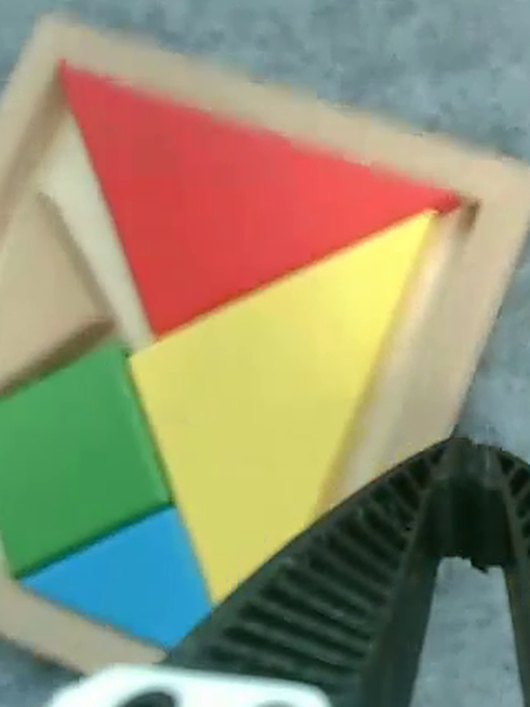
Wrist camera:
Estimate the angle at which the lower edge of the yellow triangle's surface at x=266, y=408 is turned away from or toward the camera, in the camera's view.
Toward by 6°
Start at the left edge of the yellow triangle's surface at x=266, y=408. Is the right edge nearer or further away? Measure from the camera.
Nearer
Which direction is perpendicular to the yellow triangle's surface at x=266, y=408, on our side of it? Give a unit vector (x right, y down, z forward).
[-0.39, -0.16, -0.91]
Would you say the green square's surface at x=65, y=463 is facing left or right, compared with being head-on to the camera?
Left
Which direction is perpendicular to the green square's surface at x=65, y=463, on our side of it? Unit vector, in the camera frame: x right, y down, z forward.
[-0.39, -0.16, -0.91]
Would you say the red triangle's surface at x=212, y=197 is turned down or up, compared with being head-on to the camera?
Up
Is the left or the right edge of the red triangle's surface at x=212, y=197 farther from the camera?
Left
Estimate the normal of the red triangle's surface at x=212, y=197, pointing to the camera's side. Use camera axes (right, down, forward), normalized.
[-0.39, -0.17, -0.91]
